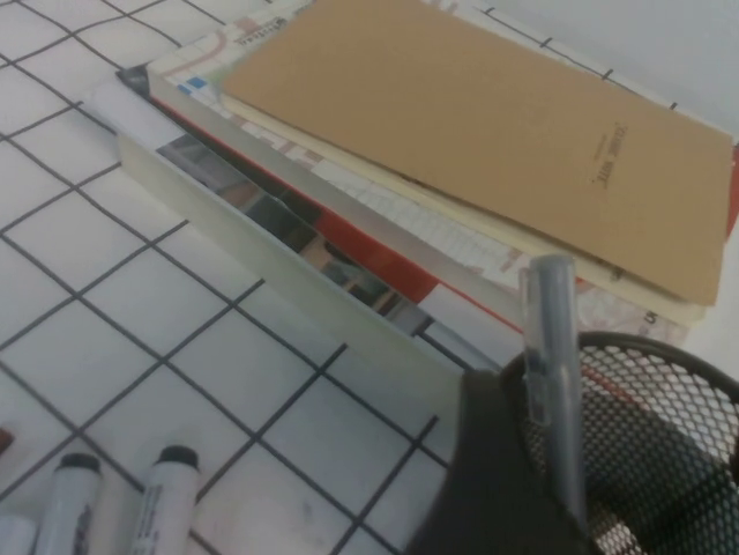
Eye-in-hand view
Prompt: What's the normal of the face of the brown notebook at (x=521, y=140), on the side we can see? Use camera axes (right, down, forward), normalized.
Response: (0.19, -0.66, -0.73)

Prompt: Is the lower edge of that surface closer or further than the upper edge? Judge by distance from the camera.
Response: Closer.

